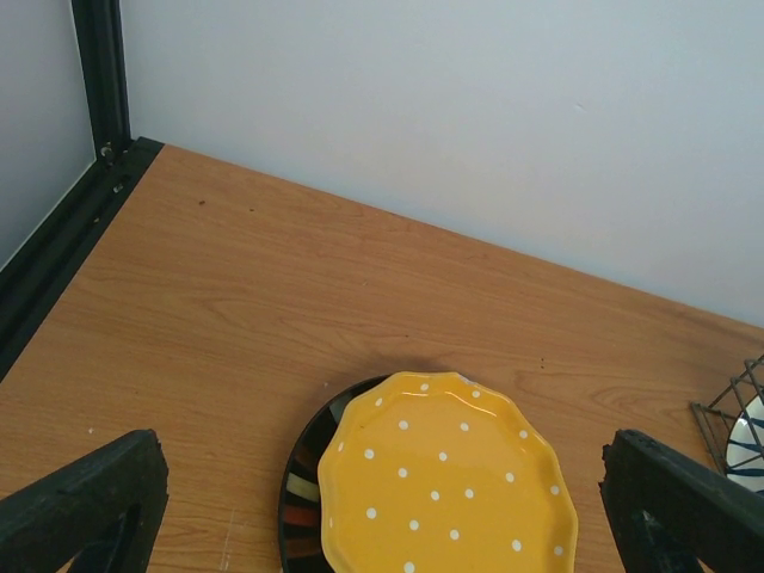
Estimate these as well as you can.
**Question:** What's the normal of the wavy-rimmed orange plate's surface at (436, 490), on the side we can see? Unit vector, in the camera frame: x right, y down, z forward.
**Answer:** x=0.29, y=-0.59, z=-0.75

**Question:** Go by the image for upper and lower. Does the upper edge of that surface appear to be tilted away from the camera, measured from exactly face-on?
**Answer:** yes

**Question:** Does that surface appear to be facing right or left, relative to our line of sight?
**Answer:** right

